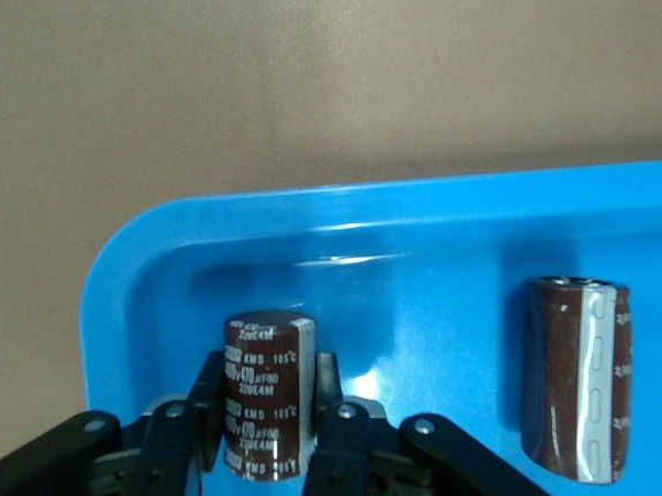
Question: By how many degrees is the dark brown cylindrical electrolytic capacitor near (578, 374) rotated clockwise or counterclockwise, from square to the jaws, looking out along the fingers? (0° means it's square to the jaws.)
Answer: 1° clockwise

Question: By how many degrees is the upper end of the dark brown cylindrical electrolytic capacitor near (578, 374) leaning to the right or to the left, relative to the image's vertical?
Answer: 0°

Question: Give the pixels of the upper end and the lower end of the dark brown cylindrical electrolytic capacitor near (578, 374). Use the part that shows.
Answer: (579, 278) and (577, 480)

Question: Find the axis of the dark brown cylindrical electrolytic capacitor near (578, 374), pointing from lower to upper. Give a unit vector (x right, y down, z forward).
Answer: (0.01, -1.00, -0.05)

